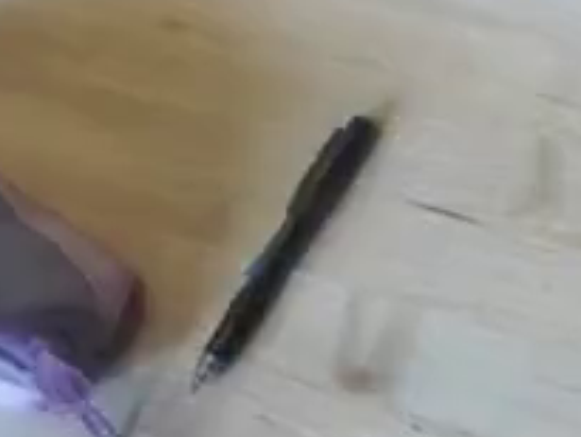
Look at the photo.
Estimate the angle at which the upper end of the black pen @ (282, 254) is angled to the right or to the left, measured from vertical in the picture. 32 deg right
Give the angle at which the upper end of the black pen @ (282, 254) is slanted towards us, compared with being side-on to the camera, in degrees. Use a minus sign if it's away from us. -6
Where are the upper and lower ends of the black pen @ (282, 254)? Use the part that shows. (367, 117) and (197, 391)
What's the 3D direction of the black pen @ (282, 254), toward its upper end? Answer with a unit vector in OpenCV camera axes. x=0.52, y=-0.84, z=0.13
